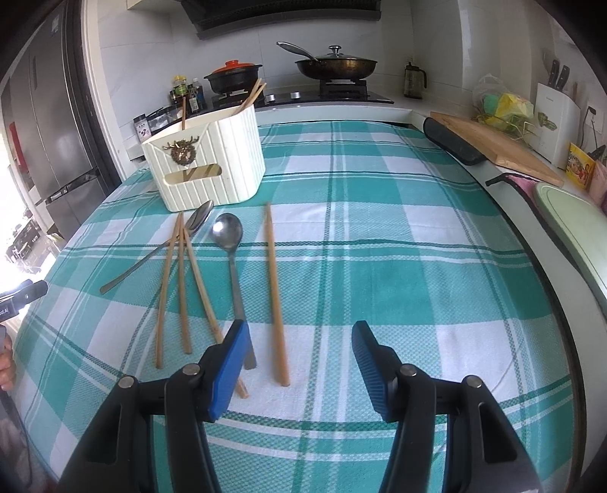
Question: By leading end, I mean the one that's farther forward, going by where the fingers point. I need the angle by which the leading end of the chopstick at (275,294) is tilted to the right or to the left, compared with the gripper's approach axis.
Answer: Left by 9 degrees

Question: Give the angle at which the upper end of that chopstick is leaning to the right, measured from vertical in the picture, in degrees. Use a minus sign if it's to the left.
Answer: -5

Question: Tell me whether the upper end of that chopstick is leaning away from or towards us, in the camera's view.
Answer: Away

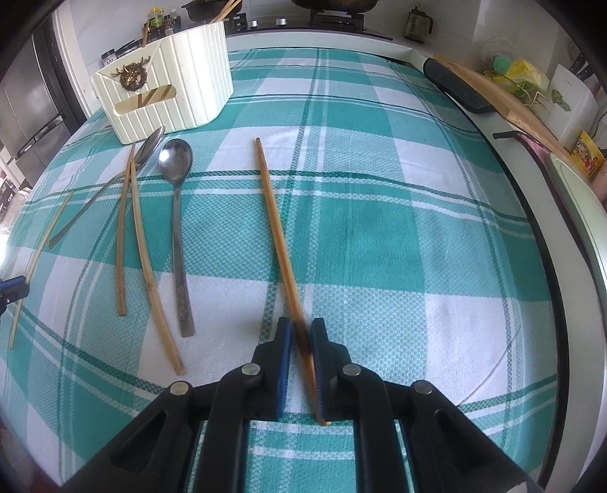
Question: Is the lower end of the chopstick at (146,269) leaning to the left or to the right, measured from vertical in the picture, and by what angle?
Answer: Right by 13 degrees

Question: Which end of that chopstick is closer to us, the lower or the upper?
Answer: Lower

